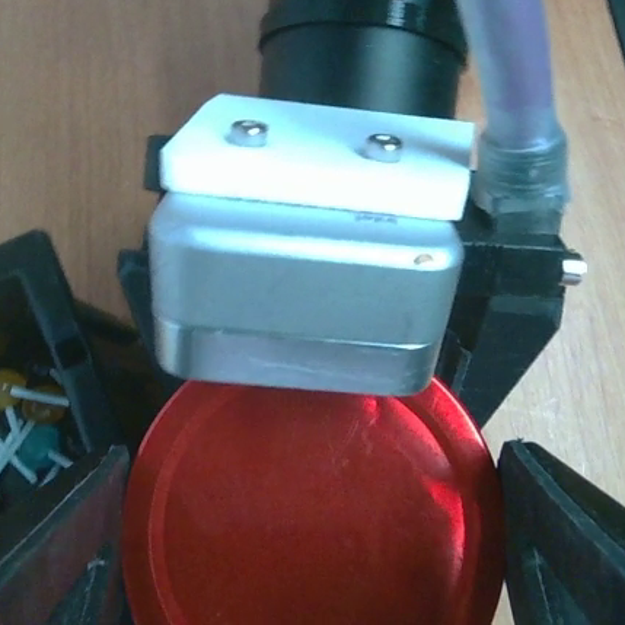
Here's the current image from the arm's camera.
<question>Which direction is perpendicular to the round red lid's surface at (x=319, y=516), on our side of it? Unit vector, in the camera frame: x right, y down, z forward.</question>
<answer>[-0.03, -0.07, -1.00]</answer>
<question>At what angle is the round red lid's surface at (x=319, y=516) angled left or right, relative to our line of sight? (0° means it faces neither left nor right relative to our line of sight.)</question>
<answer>left by 1 deg</answer>
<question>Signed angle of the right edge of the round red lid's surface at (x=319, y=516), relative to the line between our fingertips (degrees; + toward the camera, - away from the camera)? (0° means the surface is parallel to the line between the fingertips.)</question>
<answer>1</answer>
